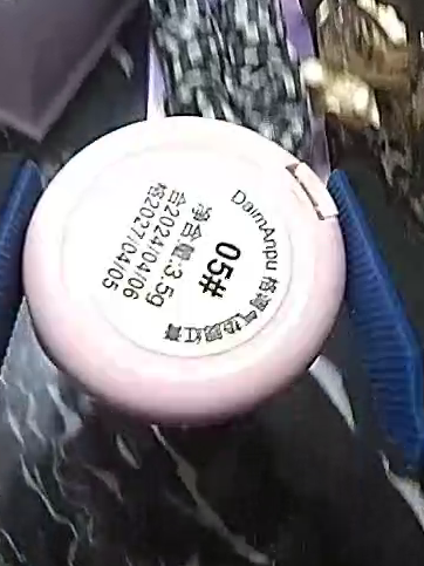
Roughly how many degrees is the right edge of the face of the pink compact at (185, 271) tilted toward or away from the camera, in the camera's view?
Away by 1°
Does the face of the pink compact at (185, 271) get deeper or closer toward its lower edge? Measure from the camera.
Closer
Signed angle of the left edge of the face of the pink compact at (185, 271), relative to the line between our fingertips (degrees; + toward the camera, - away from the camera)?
0
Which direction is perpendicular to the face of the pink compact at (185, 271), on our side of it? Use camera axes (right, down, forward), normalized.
[0.05, -0.23, -0.97]
